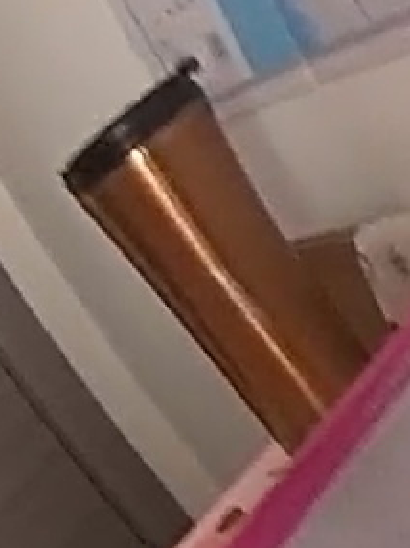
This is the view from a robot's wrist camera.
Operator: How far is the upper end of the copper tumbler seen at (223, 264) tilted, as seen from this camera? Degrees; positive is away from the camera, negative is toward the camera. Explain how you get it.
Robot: Ends: upper (124, 111); lower (331, 412)
Axis, lower to upper (right, down, forward): [-0.59, -0.76, -0.26]
Result: -15
